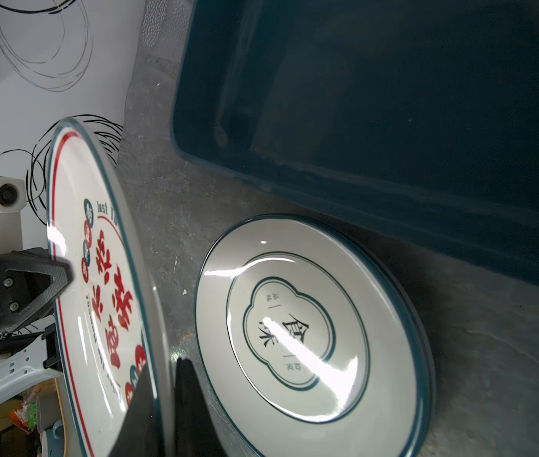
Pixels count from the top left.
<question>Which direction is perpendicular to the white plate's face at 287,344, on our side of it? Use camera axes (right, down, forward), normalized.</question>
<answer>x=-0.60, y=-0.06, z=-0.80</answer>
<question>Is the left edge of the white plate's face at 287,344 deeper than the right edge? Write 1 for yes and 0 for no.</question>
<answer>1</answer>
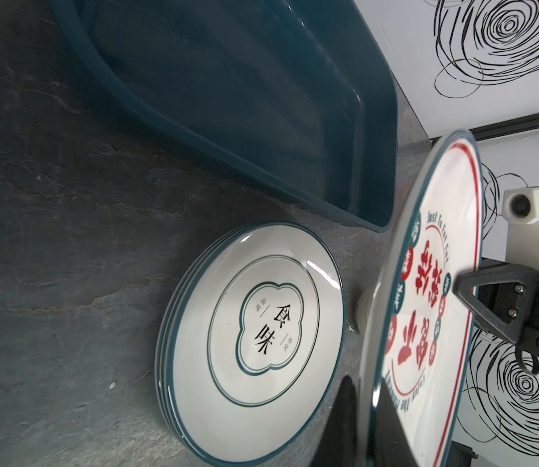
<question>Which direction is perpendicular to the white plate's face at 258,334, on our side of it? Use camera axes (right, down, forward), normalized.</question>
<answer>x=0.62, y=-0.04, z=-0.78</answer>
